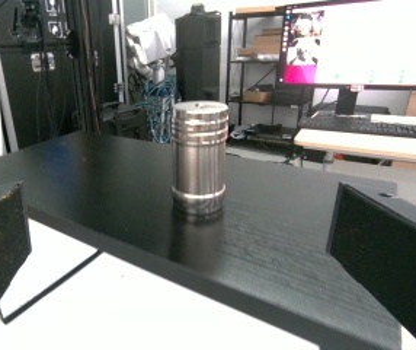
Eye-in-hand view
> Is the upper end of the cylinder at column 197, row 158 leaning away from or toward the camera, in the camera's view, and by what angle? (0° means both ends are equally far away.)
20° toward the camera.
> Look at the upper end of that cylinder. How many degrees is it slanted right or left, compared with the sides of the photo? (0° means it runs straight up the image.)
1° right.
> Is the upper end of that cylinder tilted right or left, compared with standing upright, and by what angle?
1° right.
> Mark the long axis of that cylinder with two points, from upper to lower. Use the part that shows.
column 199, row 101 and column 196, row 214
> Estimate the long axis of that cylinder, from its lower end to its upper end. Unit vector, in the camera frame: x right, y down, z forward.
x=0.04, y=-0.92, z=-0.39
